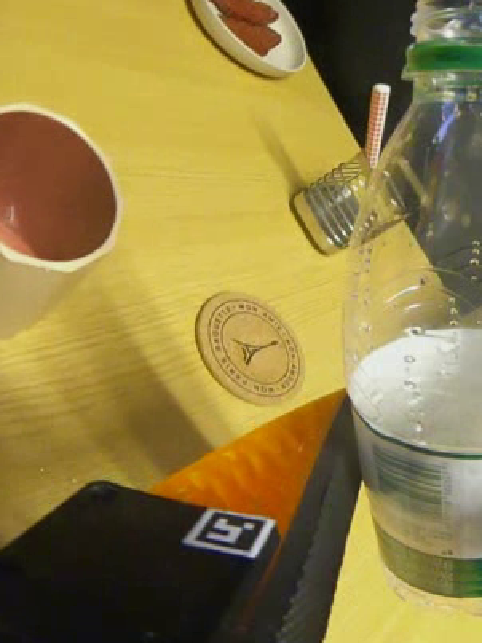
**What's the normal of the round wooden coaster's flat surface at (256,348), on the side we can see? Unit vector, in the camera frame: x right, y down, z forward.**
(0.52, -0.48, -0.71)

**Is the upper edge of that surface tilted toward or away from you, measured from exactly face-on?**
away

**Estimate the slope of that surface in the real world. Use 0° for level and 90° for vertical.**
2°

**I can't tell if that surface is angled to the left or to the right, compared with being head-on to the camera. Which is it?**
right

